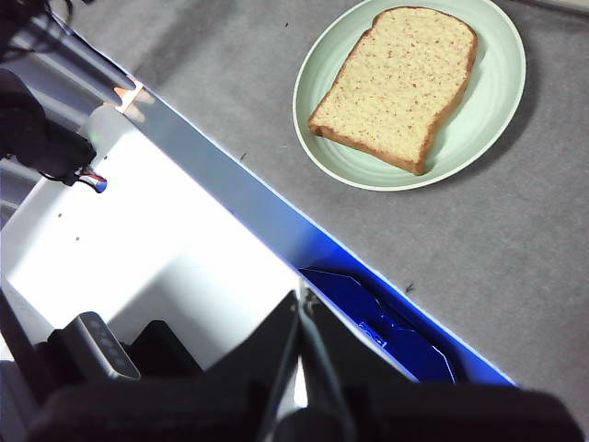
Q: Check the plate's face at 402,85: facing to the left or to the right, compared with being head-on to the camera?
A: left
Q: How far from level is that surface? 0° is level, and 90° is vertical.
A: 1 deg
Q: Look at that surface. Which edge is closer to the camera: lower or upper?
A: lower
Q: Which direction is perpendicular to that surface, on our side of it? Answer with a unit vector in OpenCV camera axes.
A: [-0.38, -0.25, -0.89]
